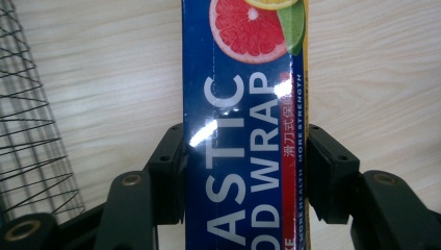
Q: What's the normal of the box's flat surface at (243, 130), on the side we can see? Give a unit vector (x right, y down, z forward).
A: [-0.07, -0.02, -1.00]
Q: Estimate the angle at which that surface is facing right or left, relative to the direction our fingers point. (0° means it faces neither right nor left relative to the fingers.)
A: Left by 4 degrees.
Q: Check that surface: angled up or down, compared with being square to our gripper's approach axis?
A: Up.
